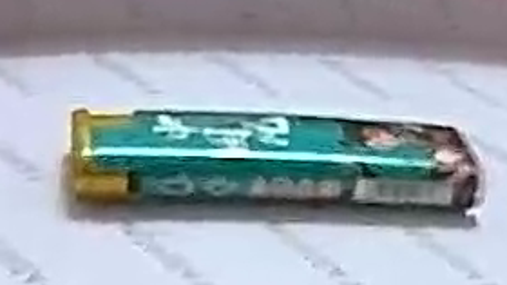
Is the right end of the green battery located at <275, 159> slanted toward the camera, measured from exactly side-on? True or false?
false

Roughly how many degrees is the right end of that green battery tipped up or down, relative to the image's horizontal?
down by 3 deg

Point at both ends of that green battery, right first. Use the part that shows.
<481, 176> and <68, 152>

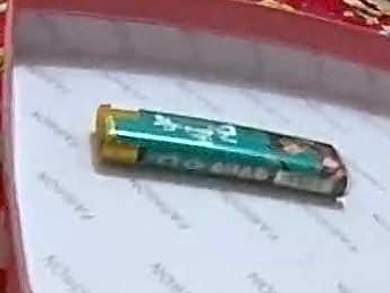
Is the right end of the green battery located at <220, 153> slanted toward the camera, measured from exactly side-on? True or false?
false

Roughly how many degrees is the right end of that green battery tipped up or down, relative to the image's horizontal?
down by 10 deg

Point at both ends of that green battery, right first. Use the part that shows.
<348, 180> and <91, 133>

